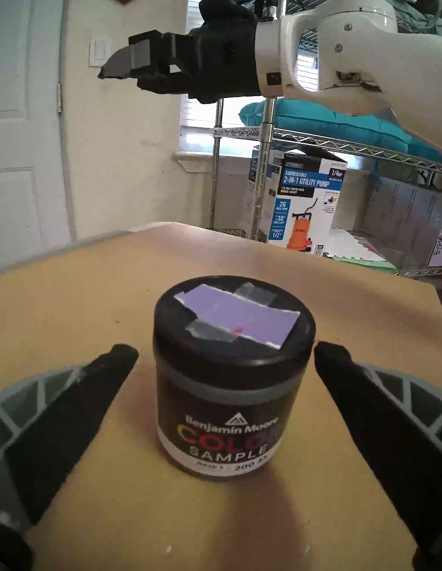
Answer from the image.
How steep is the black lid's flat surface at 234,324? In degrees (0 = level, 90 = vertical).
1°
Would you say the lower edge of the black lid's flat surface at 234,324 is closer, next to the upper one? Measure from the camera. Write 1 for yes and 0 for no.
1
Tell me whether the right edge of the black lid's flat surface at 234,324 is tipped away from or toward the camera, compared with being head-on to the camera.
Away
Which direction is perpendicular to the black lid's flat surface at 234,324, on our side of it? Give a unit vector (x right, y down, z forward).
x=0.10, y=-0.88, z=-0.47
